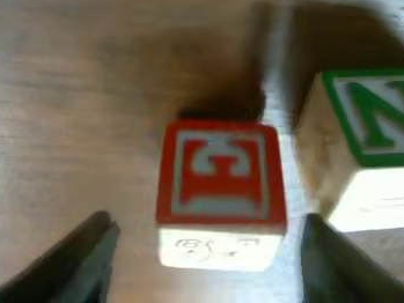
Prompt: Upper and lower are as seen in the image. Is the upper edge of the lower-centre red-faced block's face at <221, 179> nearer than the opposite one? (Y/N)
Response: N

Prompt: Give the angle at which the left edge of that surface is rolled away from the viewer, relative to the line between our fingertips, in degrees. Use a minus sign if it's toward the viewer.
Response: -4

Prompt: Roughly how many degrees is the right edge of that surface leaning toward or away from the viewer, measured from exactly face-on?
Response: away by 7 degrees

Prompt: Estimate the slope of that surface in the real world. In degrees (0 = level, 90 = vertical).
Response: 86 degrees

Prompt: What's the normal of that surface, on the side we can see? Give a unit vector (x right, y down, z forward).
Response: [0.06, -0.52, -0.85]

